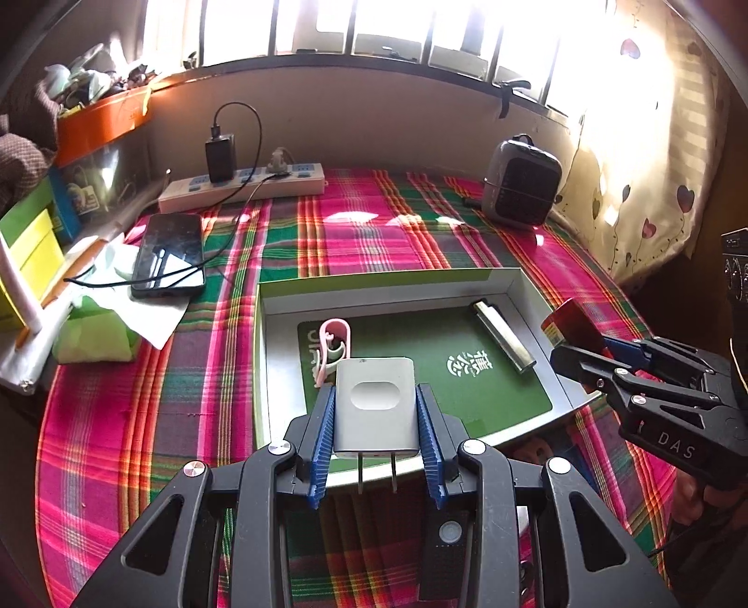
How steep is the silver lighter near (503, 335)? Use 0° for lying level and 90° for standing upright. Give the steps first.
Ends: upper (476, 300); lower (529, 370)
Axis, lower to upper (right, down, forward): x=-0.41, y=-0.70, z=0.58
Up: x=0.12, y=-0.69, z=-0.71
Result: 1°
